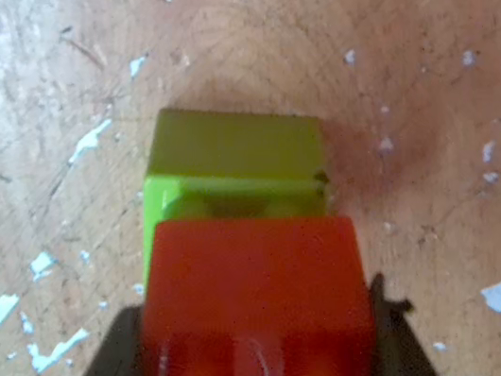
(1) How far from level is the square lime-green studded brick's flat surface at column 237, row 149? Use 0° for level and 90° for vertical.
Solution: 87°
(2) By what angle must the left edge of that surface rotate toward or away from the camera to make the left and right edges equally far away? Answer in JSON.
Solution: {"turn": "away", "degrees": 4}
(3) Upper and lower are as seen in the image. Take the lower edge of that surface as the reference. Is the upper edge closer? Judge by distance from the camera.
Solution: no
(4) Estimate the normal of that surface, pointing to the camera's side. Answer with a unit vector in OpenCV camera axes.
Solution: [0.05, -0.76, -0.65]
